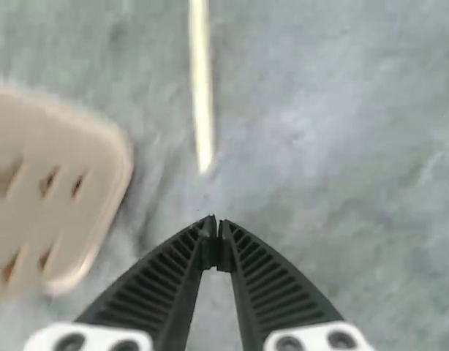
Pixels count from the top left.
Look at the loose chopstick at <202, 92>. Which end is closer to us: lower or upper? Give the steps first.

Ends: upper <197, 0>; lower <207, 173>
Axis, lower to upper (right, down, forward): x=-0.06, y=-0.99, z=0.12
Result: lower

